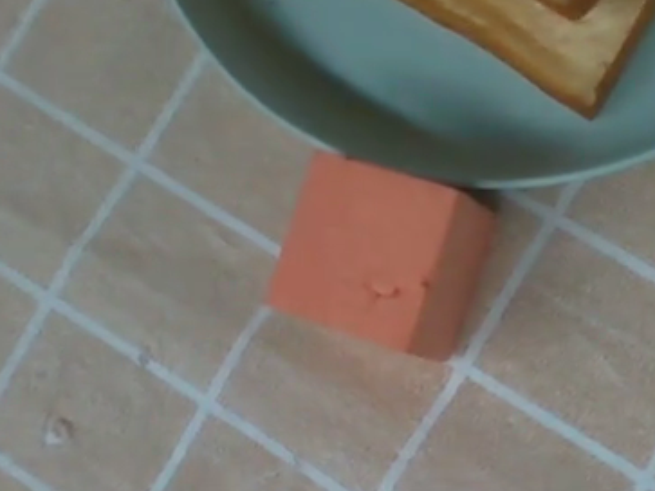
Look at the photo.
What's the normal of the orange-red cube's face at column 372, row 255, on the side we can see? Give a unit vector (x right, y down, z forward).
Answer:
x=-0.31, y=-0.11, z=-0.94
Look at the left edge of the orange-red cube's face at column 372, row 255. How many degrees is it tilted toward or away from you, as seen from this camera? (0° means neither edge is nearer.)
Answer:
17° away
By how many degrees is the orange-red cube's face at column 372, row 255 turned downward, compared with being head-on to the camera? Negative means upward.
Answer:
-6
